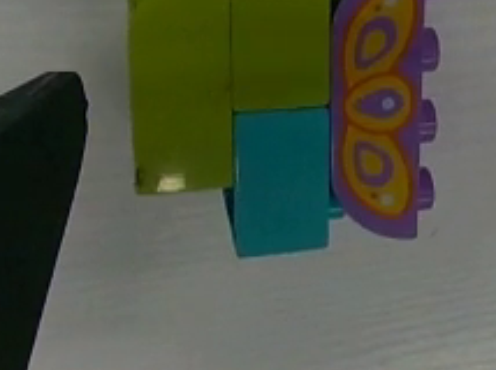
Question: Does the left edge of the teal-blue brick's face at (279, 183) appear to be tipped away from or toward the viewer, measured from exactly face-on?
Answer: toward

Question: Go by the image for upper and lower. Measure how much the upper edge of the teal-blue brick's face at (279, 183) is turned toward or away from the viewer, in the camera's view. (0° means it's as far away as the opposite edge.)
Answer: 27 deg toward

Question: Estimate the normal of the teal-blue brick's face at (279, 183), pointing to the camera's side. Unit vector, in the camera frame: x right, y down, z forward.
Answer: (0.12, 0.44, -0.89)

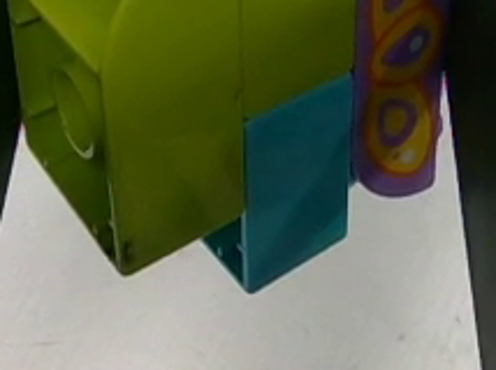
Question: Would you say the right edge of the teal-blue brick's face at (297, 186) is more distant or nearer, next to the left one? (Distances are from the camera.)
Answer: more distant

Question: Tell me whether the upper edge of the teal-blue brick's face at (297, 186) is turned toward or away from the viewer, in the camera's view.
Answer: toward

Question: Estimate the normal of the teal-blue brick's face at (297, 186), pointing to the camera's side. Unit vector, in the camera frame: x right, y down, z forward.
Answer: (0.55, 0.58, -0.60)

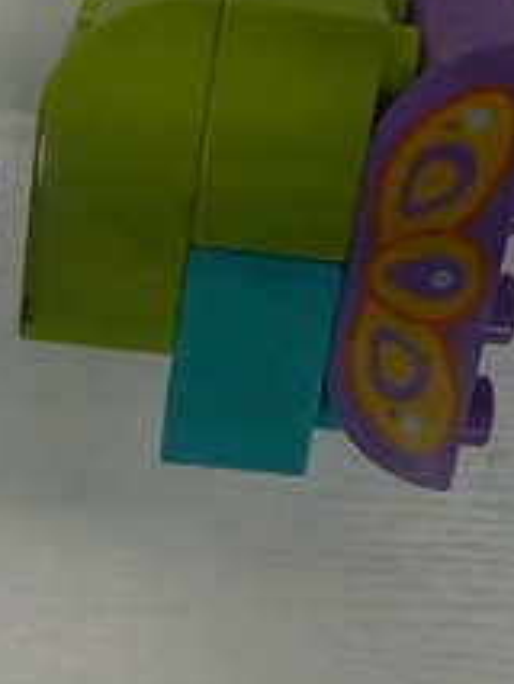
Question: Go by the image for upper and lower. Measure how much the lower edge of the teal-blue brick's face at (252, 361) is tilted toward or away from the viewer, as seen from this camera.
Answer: 34 deg away

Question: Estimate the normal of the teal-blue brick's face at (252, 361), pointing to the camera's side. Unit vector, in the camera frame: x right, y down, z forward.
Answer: (-0.01, 0.55, -0.83)

